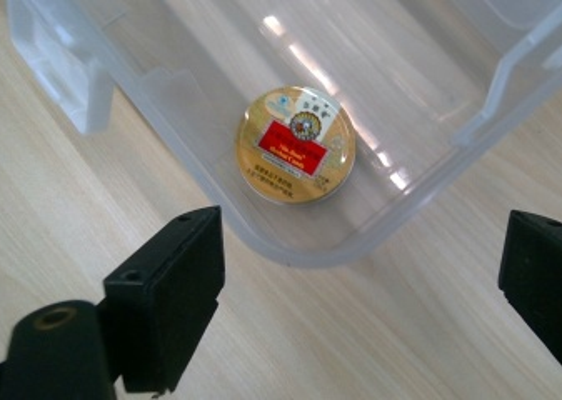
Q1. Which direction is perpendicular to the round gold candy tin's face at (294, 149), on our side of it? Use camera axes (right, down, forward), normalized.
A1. (-0.08, -0.15, -0.99)

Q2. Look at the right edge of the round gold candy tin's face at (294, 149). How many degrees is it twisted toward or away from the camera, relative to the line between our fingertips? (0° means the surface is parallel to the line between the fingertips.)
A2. 2° away from the camera.

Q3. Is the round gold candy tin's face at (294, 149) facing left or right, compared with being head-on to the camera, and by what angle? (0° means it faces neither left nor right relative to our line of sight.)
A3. 2° left.

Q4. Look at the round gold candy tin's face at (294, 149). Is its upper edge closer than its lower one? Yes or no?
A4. No.

